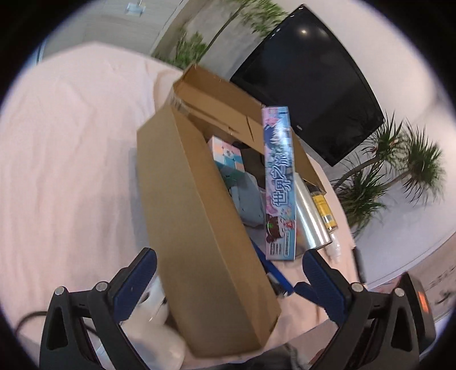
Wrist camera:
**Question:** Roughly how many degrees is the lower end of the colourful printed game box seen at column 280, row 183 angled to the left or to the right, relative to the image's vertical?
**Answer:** 2 degrees to the right

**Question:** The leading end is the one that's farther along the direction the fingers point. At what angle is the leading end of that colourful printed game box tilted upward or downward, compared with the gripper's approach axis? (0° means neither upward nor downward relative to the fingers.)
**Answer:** 67 degrees upward

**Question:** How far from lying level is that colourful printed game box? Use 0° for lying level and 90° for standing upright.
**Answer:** 26 degrees

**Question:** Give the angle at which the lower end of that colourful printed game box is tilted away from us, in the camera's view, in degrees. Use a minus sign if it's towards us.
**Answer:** -15

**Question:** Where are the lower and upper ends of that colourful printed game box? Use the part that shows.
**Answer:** column 279, row 260 and column 275, row 106

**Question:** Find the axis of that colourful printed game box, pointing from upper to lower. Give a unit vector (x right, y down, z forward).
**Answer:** [-0.03, 0.98, -0.20]

